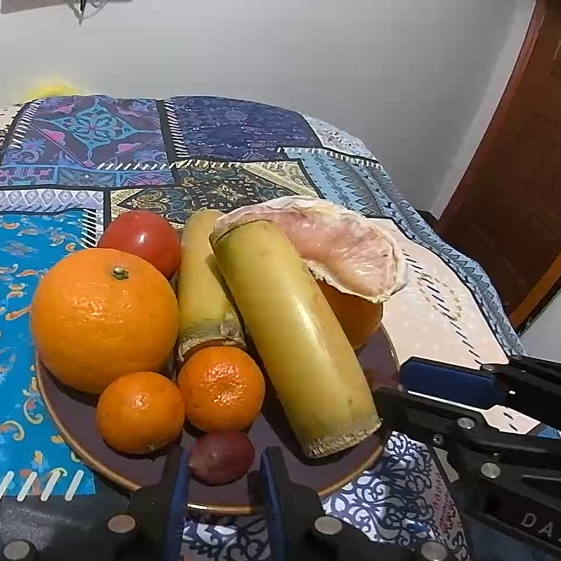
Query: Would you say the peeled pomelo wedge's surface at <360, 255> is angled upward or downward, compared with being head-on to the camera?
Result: up
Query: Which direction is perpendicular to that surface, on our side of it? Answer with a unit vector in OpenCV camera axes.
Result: x=-0.25, y=-0.60, z=-0.76
